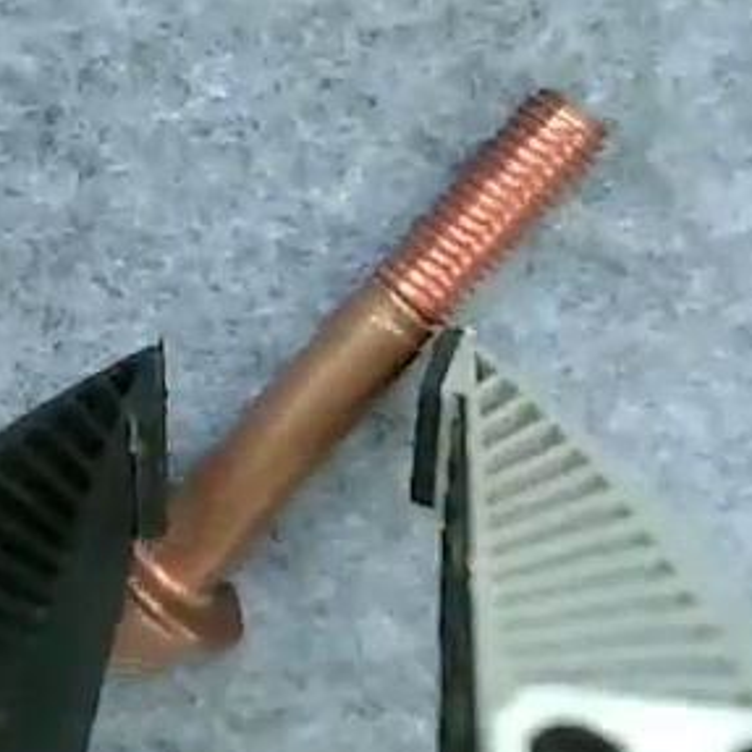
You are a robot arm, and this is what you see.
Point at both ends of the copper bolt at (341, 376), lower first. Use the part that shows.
(105, 659) and (571, 103)

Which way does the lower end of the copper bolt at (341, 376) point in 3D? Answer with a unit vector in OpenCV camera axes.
[-0.63, 0.75, 0.20]

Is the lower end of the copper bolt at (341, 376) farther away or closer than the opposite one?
farther away

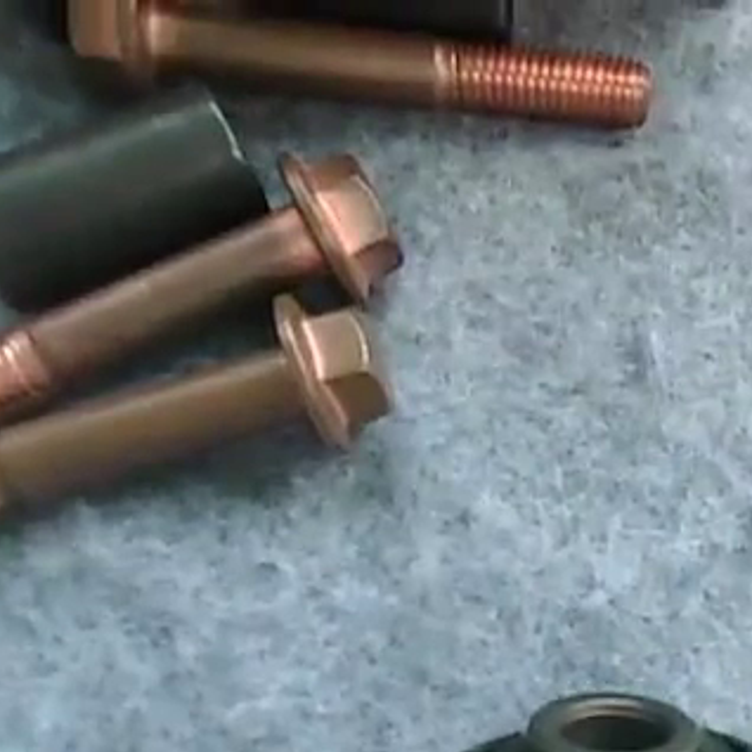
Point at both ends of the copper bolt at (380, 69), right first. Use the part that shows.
(650, 95) and (73, 42)

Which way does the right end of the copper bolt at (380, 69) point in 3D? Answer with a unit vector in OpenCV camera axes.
[1.00, 0.01, -0.04]

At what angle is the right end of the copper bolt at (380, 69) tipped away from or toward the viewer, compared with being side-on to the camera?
toward the viewer by 2 degrees

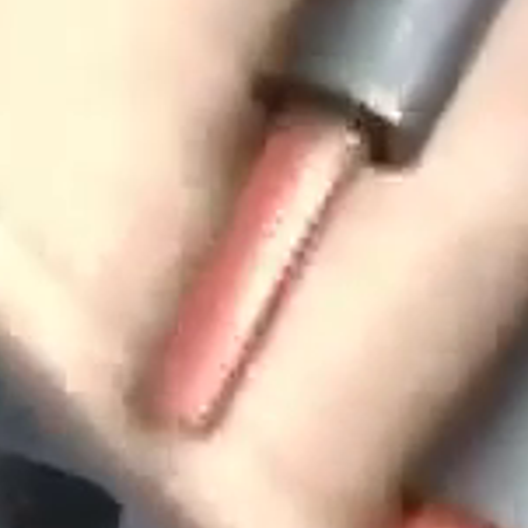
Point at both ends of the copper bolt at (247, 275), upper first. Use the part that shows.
(333, 113) and (165, 430)

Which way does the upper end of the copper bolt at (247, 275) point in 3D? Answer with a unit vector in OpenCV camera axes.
[0.45, -0.87, 0.22]

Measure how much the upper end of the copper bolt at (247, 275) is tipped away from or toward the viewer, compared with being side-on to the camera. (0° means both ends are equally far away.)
away from the viewer by 12 degrees

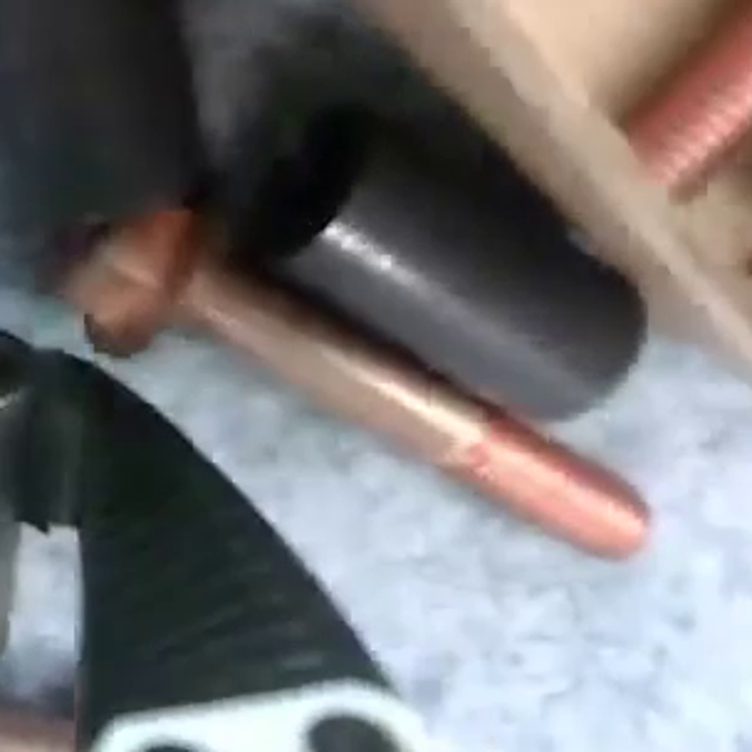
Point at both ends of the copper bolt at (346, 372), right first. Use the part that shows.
(646, 538) and (93, 232)

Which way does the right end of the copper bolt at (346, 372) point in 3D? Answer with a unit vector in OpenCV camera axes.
[0.77, 0.42, 0.48]

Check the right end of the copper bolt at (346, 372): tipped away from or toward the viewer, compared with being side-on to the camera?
away from the viewer

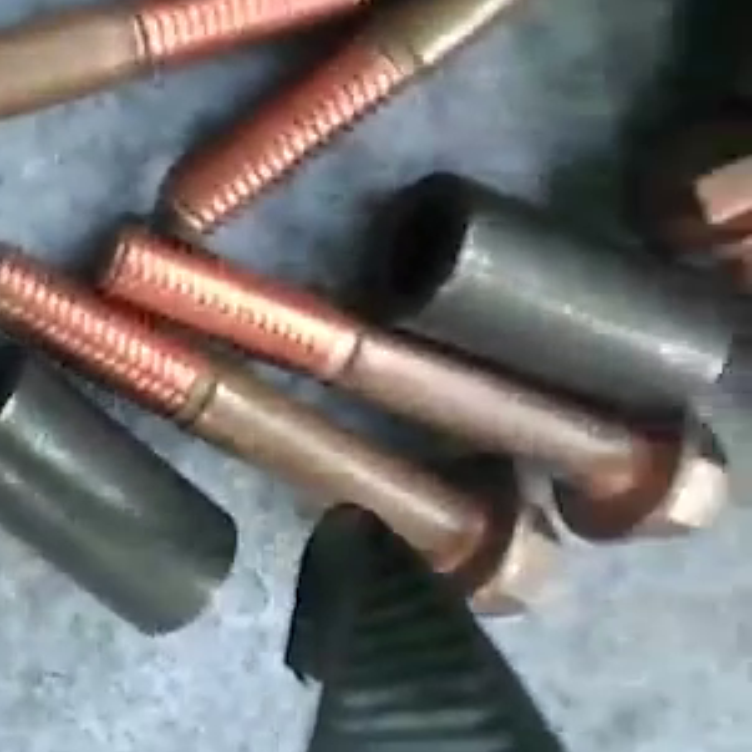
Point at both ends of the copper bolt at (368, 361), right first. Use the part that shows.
(674, 489) and (110, 253)

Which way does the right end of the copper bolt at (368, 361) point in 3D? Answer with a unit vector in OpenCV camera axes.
[0.82, 0.35, 0.46]

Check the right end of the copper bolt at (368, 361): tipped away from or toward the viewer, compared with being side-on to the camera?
away from the viewer

